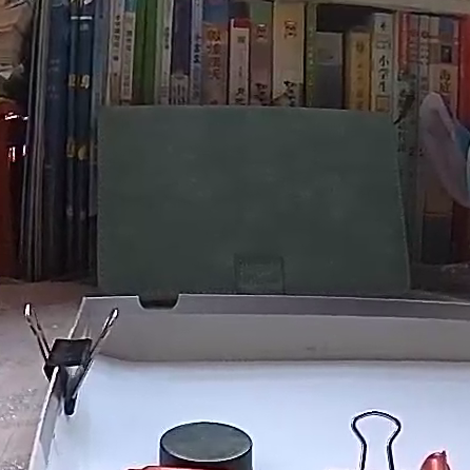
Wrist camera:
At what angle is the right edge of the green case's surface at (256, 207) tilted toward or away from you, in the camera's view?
9 degrees away

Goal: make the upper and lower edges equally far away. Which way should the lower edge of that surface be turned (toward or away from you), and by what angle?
turn it 22 degrees away from me

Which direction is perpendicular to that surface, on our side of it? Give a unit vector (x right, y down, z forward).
(0.12, -0.34, -0.93)

